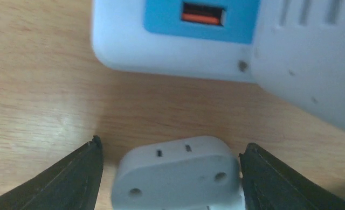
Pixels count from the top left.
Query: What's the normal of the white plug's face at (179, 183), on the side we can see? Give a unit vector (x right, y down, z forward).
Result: x=0.08, y=0.37, z=-0.93
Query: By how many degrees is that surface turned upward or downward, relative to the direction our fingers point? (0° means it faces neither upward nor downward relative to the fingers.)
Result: 11 degrees up
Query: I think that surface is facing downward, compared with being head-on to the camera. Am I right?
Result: yes
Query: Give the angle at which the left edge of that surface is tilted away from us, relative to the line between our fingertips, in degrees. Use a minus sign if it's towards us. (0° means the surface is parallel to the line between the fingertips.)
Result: -5
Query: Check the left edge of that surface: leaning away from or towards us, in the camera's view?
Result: towards
